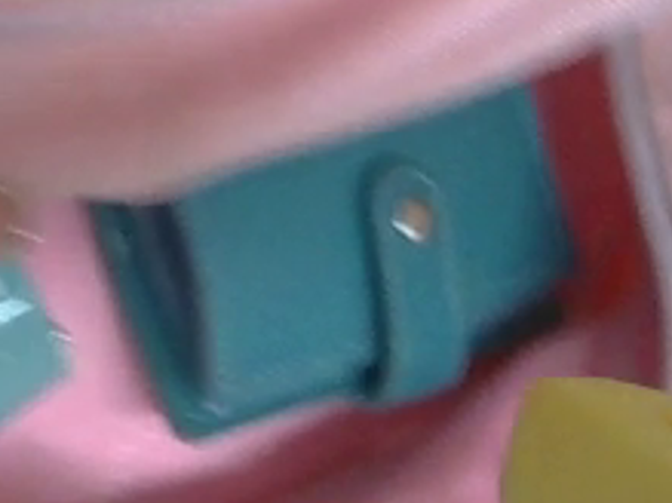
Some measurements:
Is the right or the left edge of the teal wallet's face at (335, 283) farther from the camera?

Right.

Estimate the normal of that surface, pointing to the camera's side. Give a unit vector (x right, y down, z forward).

(0.60, -0.03, -0.80)

